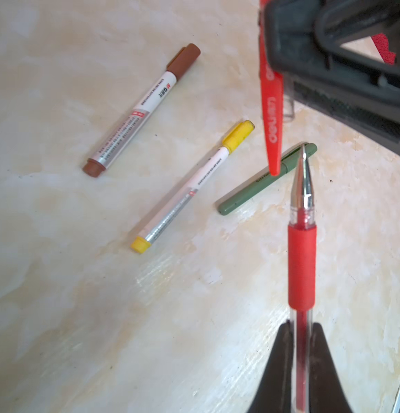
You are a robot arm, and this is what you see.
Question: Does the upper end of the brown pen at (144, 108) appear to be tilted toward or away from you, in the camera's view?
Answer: Away from me

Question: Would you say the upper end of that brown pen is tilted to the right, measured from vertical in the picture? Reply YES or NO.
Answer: YES

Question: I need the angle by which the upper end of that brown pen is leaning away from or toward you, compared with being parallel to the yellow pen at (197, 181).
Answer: 5° away from me

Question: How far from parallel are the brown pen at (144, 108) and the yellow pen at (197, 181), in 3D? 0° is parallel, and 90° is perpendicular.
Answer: 12°

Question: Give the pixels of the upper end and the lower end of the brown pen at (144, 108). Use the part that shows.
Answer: (196, 45) and (90, 175)

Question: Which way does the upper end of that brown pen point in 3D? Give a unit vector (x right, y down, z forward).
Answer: (0.42, -0.84, 0.34)

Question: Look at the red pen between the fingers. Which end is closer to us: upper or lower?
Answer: The upper end

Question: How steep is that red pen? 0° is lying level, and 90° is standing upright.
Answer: 23°

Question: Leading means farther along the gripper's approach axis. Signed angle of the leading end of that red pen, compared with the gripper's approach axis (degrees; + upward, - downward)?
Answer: 72

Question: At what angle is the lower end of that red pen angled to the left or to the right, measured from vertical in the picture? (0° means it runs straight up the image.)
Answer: 0°

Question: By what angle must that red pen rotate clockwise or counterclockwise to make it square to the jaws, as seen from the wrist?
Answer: 0°

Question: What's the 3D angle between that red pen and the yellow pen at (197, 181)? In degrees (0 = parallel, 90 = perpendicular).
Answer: 50°

